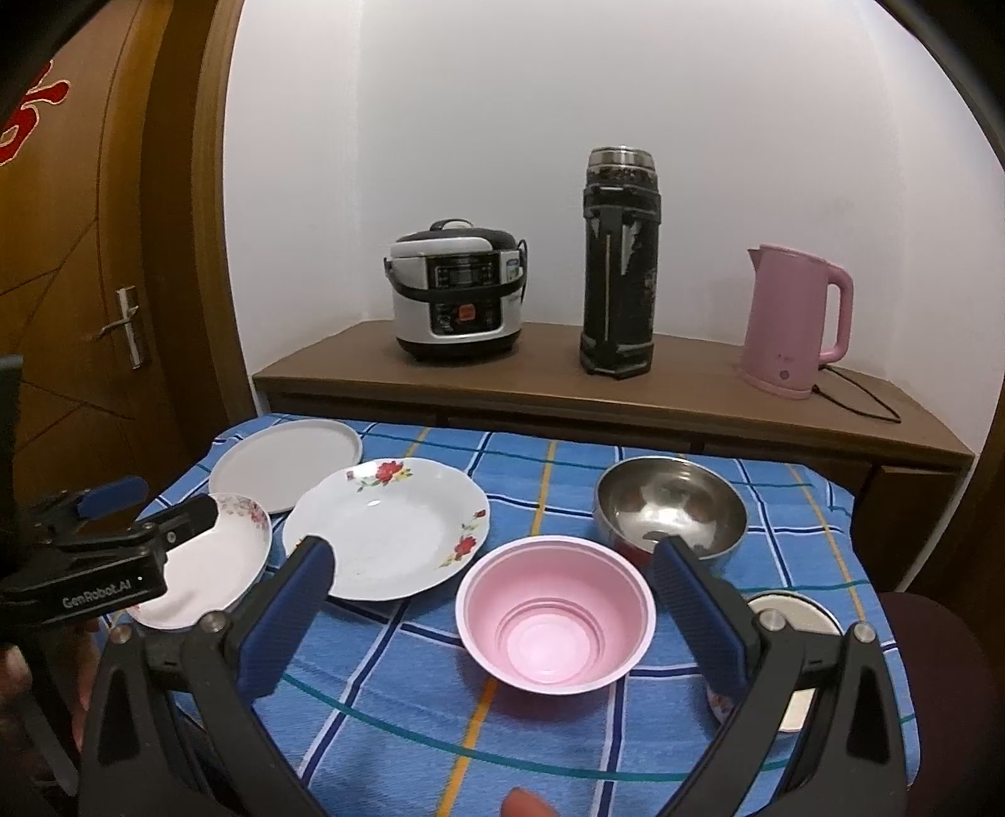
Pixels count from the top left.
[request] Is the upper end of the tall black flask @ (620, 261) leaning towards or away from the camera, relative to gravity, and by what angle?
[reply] 3° away from the camera
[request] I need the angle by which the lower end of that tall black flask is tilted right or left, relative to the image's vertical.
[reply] 1° left
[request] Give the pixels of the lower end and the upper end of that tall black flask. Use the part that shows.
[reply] (614, 378) and (618, 145)
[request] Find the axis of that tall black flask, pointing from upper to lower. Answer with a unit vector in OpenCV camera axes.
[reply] x=0.01, y=0.92, z=0.38
